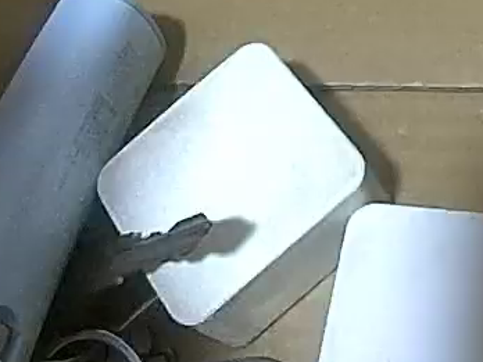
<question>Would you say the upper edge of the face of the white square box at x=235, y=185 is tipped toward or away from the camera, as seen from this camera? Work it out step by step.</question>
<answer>Normal (right, down, forward): x=-0.36, y=-0.36, z=-0.86
Result: Away.</answer>
